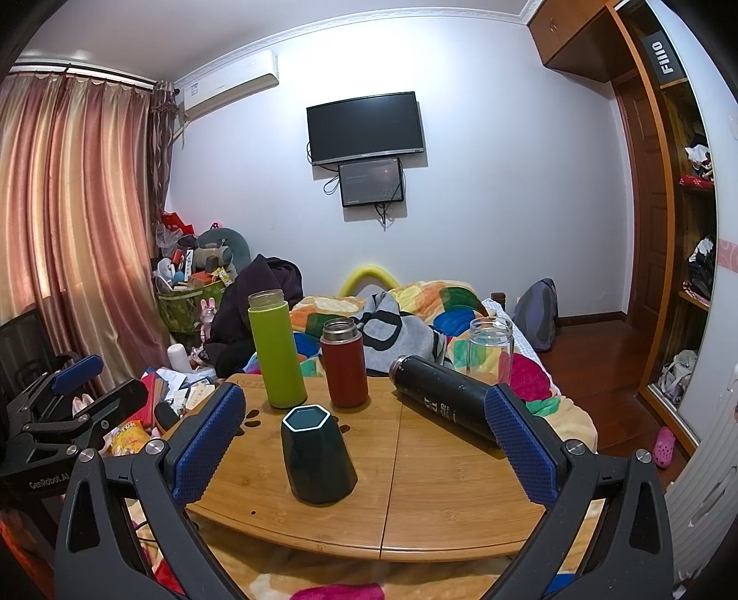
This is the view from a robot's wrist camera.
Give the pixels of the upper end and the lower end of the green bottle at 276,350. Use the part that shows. 265,291 and 289,408
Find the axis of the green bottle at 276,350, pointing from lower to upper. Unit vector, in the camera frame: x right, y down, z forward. [-0.09, -0.98, -0.20]
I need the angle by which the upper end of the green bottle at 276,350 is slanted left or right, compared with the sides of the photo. 11° left
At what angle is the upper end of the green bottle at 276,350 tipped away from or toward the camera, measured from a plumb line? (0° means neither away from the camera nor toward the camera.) 3° away
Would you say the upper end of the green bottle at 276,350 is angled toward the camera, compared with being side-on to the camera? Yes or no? yes
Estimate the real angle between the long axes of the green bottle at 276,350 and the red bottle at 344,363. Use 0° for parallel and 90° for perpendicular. 2°
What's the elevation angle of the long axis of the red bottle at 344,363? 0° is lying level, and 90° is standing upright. 85°
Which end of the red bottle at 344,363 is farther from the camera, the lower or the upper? lower
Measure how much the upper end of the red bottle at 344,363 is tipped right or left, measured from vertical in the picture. 9° left
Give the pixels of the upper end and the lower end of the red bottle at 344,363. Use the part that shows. 337,318 and 351,407
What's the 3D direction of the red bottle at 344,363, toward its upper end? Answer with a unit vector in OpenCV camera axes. [-0.12, -0.98, -0.18]
